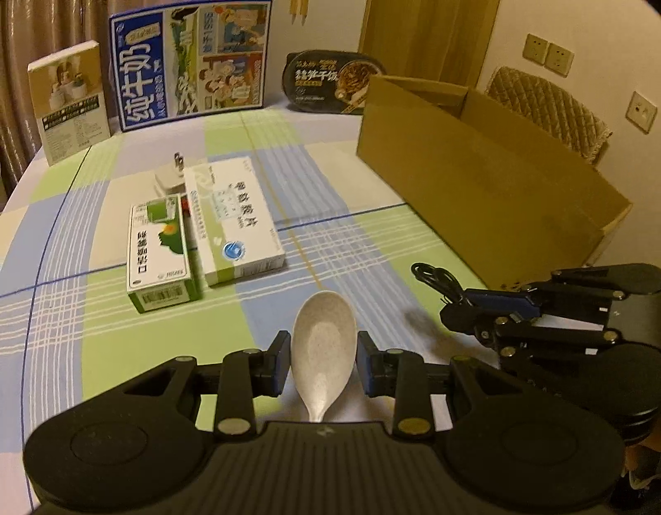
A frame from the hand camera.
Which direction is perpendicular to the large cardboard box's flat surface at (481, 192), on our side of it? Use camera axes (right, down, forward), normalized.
(-0.89, 0.27, -0.38)
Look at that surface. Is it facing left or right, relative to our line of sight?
Left.
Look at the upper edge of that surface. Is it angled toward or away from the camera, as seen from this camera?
Toward the camera.
